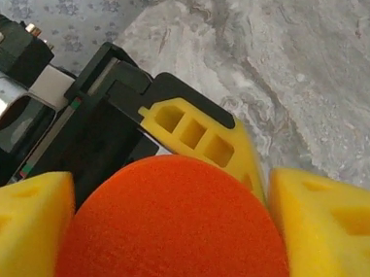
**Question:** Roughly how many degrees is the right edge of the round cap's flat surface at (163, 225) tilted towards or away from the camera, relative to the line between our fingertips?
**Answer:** 1 degree towards the camera

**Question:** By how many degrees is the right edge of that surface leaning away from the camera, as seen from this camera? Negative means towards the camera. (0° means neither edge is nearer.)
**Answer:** -3

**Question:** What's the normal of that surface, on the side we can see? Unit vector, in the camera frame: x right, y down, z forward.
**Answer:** x=0.01, y=-0.25, z=-0.97

